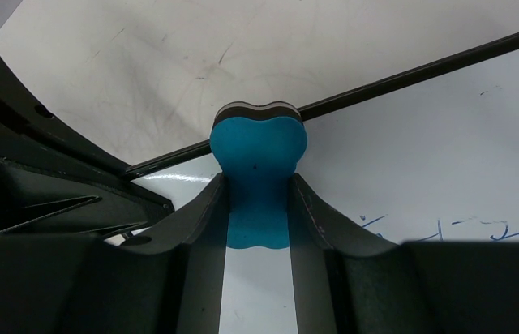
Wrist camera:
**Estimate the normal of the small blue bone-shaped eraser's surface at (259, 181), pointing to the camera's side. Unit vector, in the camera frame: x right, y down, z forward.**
(0.00, 0.54, -0.84)

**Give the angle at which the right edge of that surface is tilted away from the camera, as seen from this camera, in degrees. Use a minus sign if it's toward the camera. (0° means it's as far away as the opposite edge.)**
0

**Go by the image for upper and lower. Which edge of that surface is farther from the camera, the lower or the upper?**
lower

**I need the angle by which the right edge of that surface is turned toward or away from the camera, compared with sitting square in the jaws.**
away by 1 deg

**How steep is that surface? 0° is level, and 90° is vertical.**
39 deg

